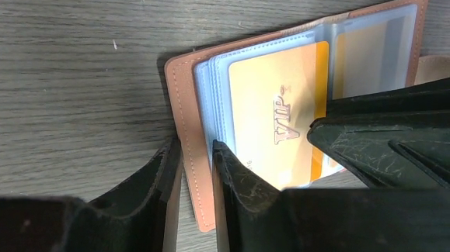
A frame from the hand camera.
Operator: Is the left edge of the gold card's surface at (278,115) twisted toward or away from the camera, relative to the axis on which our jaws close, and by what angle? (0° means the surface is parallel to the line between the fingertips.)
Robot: 20 deg toward the camera
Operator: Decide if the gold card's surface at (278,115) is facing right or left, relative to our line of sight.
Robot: right
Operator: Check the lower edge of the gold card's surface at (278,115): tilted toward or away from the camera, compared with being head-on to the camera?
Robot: away from the camera
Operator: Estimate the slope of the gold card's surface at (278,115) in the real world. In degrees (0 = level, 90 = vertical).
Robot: 2 deg
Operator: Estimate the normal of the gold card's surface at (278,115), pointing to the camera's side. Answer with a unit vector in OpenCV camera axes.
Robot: [0.41, 0.39, -0.82]
